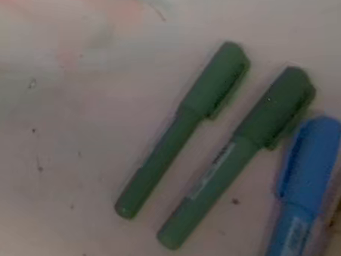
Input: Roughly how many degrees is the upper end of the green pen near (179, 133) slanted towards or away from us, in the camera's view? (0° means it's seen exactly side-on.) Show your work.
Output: Ends: upper (241, 46); lower (119, 215)
Axis, lower to upper (right, down, forward): x=0.50, y=-0.75, z=0.44
Result: away by 27 degrees
